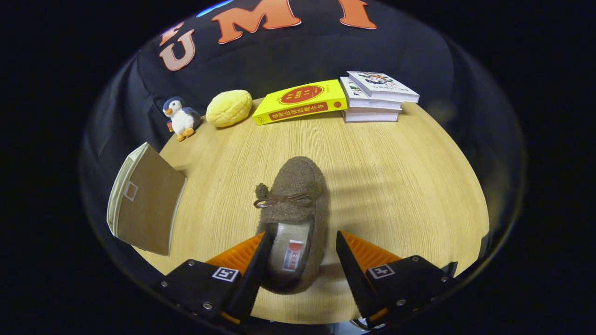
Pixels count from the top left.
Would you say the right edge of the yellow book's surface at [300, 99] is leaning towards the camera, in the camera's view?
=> Yes.
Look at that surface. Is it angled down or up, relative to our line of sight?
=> Up.
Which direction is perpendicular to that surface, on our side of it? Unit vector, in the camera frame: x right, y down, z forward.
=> x=-0.32, y=-0.56, z=-0.76
